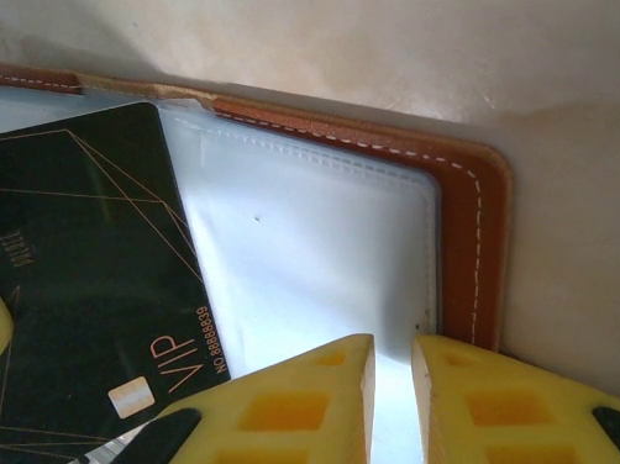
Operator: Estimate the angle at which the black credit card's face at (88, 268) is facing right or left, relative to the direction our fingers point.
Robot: 33 degrees right
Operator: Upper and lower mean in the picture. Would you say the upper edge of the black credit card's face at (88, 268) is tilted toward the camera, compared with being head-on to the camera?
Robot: yes
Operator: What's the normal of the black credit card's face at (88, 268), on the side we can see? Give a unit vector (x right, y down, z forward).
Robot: x=0.40, y=0.35, z=-0.85
